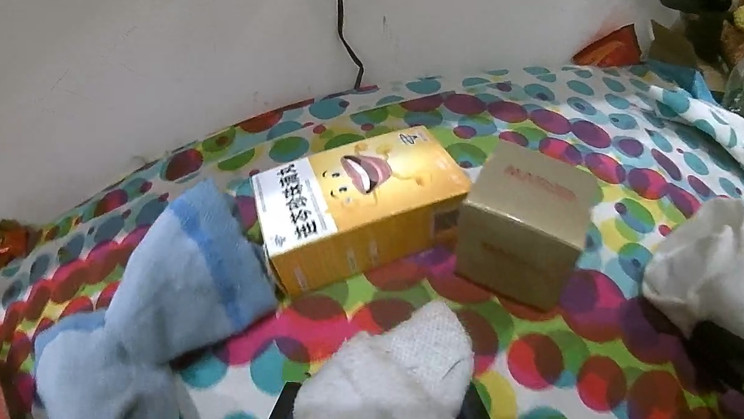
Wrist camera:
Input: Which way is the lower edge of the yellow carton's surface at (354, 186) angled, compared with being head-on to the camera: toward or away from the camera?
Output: Toward.
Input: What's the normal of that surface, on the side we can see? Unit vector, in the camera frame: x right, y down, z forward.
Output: (-0.07, -0.68, -0.72)
